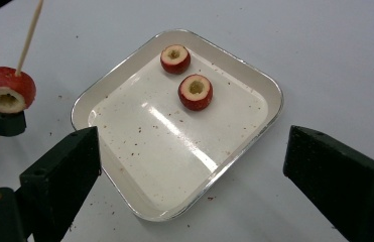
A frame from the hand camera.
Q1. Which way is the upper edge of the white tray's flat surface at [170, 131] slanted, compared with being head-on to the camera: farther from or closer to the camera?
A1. farther

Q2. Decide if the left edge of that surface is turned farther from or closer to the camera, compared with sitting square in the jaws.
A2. farther

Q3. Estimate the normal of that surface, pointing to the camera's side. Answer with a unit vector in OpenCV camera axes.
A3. x=-0.16, y=-0.47, z=-0.87

